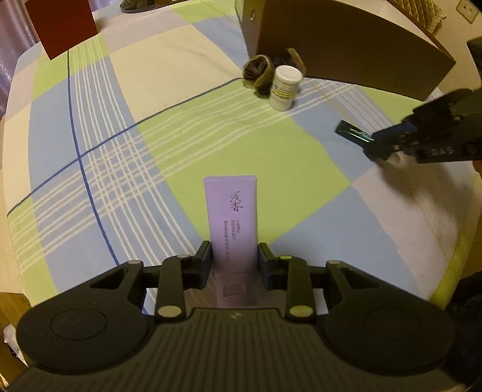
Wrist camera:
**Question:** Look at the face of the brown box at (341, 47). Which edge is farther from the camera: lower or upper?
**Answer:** the lower edge

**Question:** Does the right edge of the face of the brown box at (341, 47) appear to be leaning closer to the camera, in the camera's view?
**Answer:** no

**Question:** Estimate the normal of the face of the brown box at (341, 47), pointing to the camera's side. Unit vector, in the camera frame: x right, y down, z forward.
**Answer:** x=0.11, y=0.93, z=-0.34

